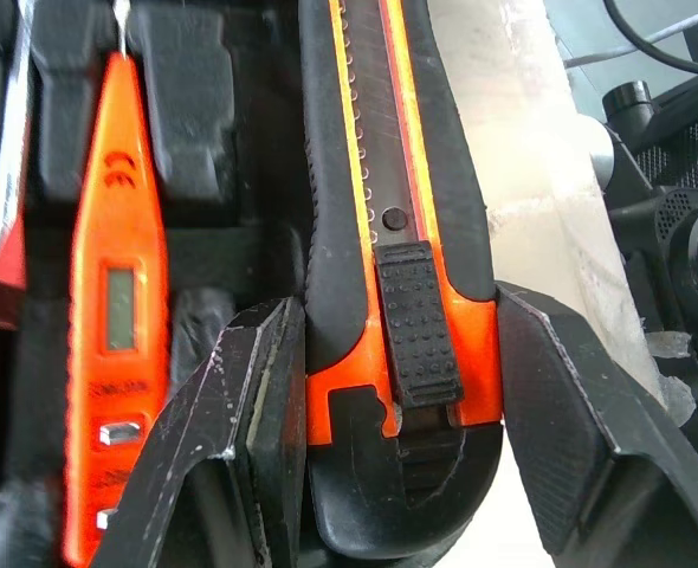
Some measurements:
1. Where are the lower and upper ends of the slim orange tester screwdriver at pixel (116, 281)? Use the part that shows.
(106, 561) and (129, 3)
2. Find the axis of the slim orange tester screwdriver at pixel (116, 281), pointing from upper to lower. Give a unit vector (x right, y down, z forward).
(0.12, 0.94, -0.31)
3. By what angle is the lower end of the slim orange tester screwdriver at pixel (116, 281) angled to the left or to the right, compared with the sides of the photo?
2 degrees to the left.
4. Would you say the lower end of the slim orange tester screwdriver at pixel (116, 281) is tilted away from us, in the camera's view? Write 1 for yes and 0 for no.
0
